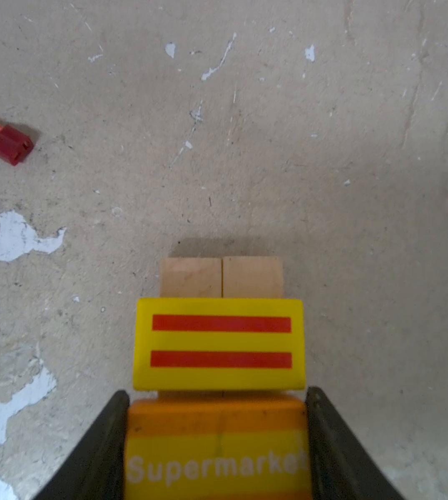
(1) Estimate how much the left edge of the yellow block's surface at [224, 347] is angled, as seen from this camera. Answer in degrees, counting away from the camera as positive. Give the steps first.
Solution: Normal (right, down, forward): [0.09, -0.15, -0.98]
Result: -5
